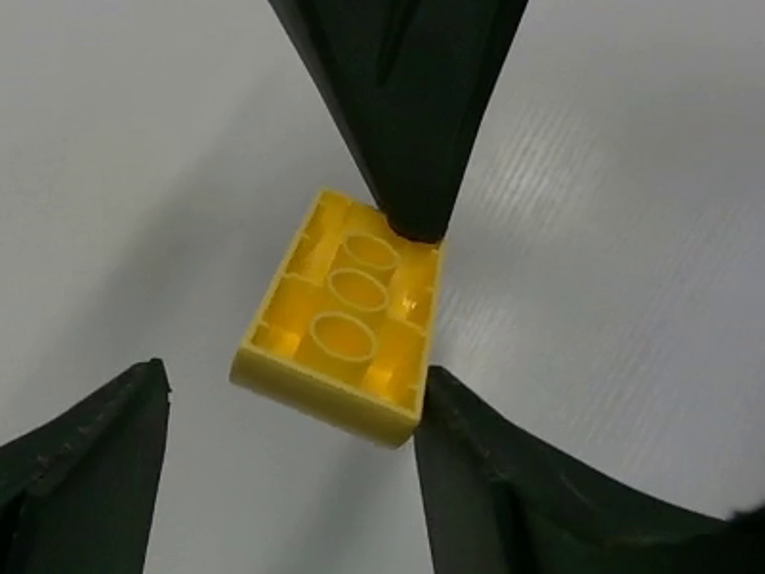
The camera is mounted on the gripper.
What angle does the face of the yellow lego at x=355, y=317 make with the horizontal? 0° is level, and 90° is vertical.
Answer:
35 degrees.
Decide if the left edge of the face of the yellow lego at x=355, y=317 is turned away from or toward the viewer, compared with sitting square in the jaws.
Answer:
Toward.
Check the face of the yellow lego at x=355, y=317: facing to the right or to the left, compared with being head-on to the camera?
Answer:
Right.
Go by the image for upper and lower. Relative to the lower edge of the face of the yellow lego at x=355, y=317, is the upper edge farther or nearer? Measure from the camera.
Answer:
Farther.
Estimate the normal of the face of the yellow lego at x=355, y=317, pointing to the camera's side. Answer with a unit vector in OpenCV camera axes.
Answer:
(0.22, -0.74, -0.64)
